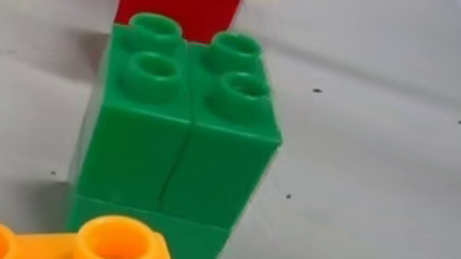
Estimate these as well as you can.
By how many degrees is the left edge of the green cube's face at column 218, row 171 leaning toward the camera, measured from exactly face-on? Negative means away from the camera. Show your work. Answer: Normal (right, down, forward): (0.16, 0.40, -0.90)
Result: 9
